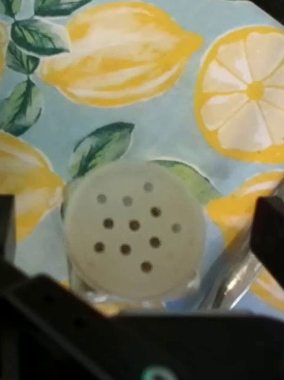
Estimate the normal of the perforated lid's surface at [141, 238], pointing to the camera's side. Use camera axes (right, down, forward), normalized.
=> [0.06, -0.22, -0.97]
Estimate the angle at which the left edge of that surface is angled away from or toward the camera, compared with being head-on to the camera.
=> Toward the camera by 3 degrees
